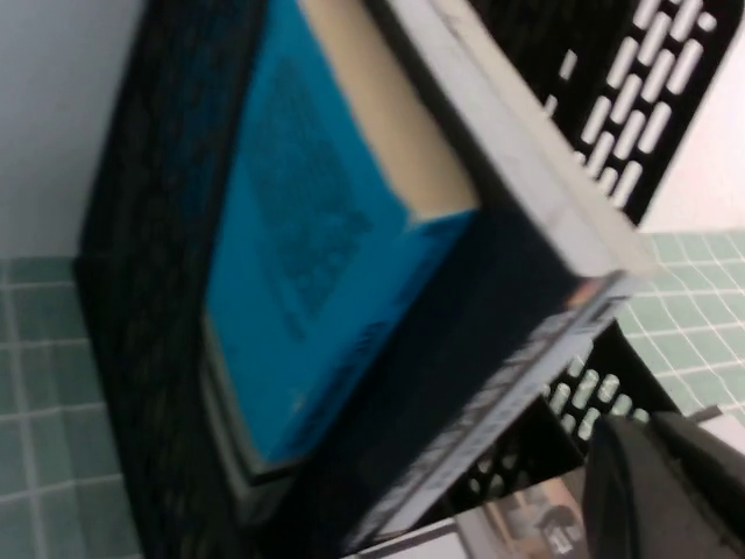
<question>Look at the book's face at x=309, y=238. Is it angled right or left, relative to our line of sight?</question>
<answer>Left</answer>
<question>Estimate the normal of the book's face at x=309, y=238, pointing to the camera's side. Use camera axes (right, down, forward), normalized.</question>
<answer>x=-0.83, y=0.02, z=-0.55</answer>
